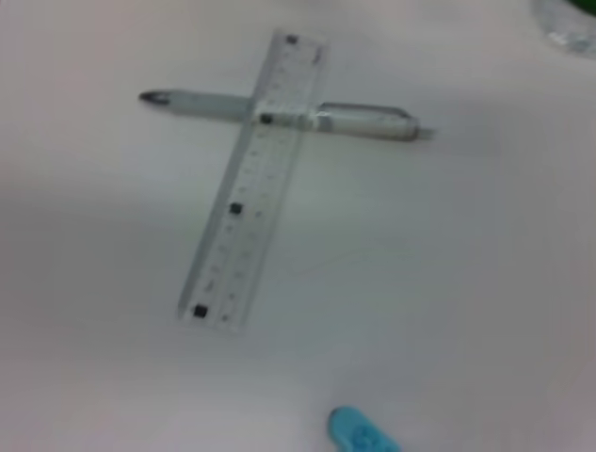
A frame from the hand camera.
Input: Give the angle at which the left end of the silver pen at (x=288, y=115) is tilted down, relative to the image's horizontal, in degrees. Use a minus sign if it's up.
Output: -6
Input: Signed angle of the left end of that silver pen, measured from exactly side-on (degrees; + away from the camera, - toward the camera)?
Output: 3
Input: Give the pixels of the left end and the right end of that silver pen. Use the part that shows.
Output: (x=139, y=99) and (x=434, y=130)
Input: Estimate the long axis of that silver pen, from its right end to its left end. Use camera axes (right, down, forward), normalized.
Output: (-0.99, -0.11, 0.02)
